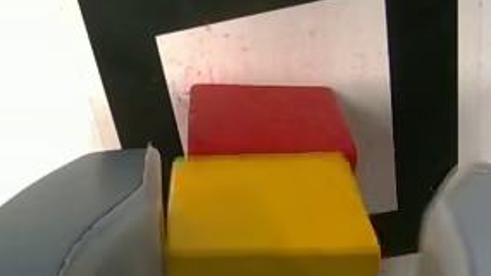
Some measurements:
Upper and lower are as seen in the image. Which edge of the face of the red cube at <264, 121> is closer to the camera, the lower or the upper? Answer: lower
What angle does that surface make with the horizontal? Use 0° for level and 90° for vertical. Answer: 90°
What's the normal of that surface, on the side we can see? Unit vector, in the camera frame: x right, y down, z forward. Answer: (0.05, -0.89, -0.45)
